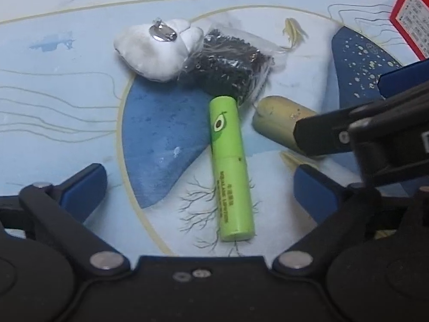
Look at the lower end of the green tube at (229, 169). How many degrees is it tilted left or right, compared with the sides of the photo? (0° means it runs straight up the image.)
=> right by 7°
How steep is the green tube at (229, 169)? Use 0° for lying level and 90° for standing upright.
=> 1°
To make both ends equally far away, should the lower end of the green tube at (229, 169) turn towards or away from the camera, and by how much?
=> turn it away from the camera by 25°
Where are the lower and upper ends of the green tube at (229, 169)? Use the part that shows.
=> (238, 241) and (221, 96)
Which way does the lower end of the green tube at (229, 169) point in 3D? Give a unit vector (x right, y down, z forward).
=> x=0.09, y=0.90, z=-0.42
